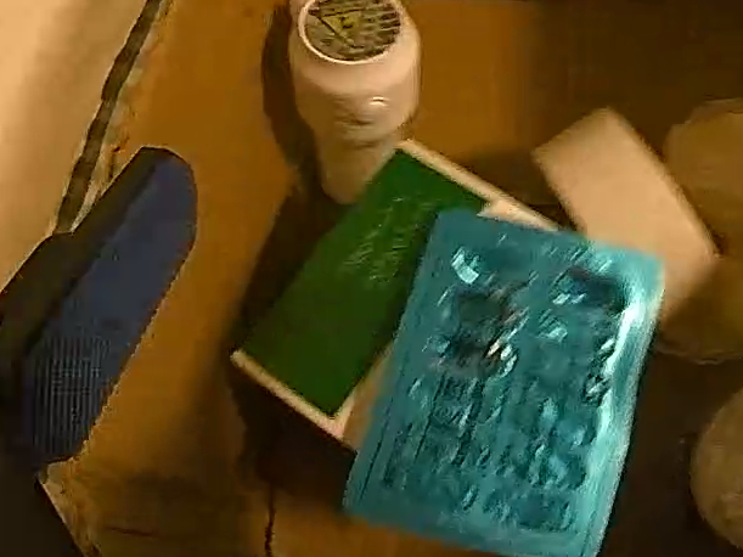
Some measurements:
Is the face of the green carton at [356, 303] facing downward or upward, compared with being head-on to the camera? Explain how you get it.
Normal (right, down, forward): x=-0.25, y=-0.28, z=-0.92
Result: upward

